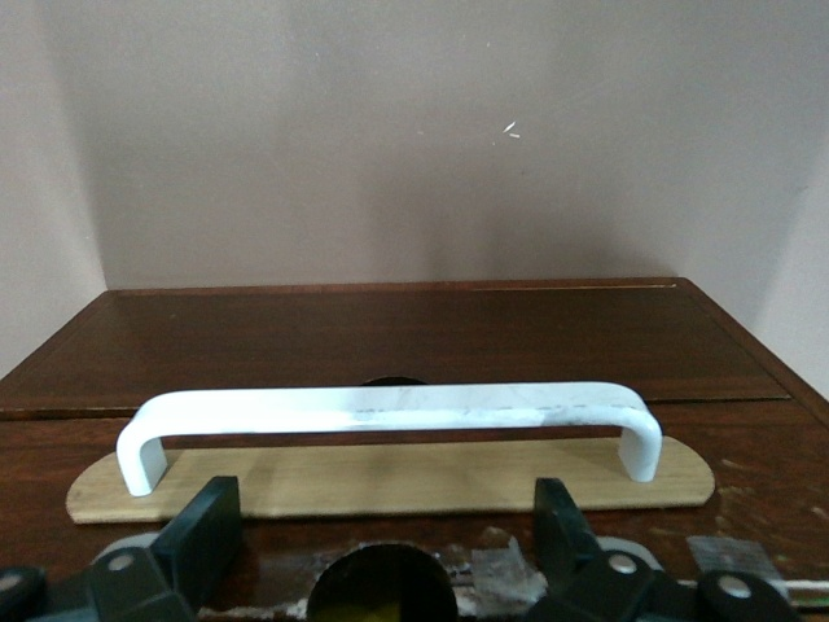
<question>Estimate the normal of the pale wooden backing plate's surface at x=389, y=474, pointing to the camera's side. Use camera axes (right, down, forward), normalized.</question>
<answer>[-0.02, -0.87, -0.50]</answer>
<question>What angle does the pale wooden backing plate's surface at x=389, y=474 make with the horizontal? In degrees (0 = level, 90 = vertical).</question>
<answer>89°</answer>
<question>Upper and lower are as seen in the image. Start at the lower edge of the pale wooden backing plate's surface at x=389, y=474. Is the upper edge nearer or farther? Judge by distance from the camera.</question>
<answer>Farther</answer>
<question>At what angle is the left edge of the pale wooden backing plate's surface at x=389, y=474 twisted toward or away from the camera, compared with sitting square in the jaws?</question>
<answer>0°</answer>
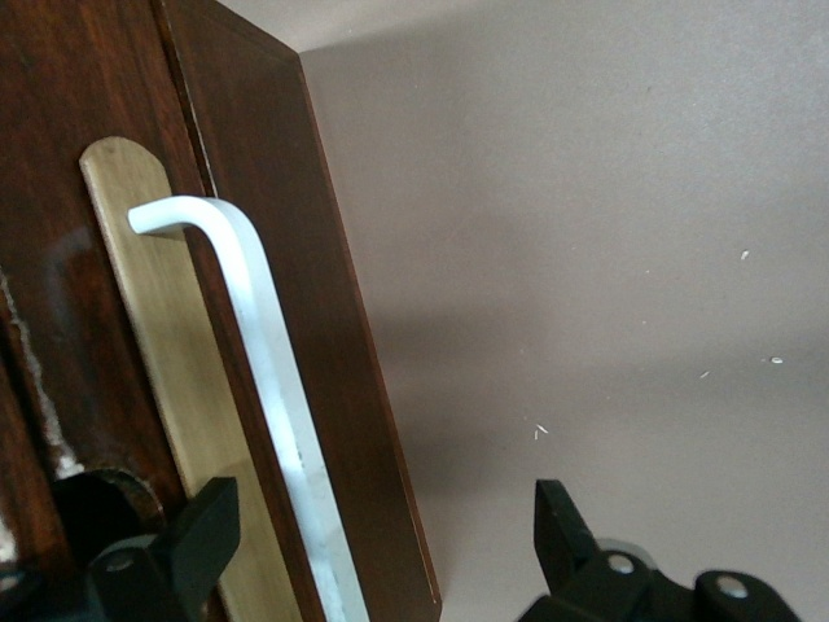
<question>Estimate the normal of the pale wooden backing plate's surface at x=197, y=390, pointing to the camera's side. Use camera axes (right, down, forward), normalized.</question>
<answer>[0.93, -0.21, -0.30]</answer>
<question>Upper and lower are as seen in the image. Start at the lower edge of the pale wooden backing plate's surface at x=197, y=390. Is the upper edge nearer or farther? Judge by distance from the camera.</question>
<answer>Farther</answer>
